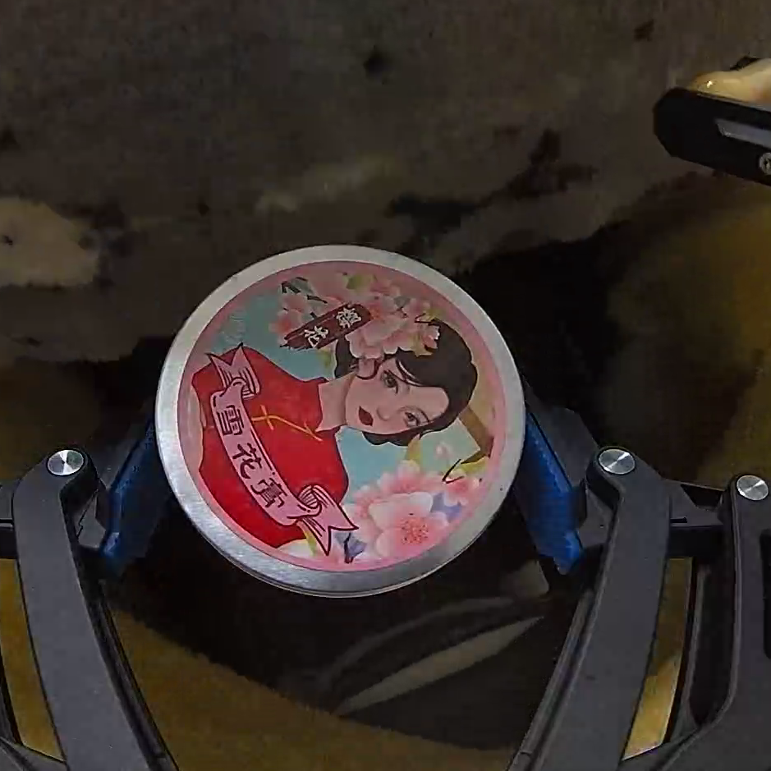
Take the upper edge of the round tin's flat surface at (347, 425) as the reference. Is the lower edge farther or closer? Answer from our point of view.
Closer
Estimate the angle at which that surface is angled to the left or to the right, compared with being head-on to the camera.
To the right by 3 deg
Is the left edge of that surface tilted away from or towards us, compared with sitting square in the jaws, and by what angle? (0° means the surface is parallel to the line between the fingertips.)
Towards us by 2 deg
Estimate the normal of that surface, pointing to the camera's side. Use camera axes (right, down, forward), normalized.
x=0.11, y=-0.33, z=-0.94
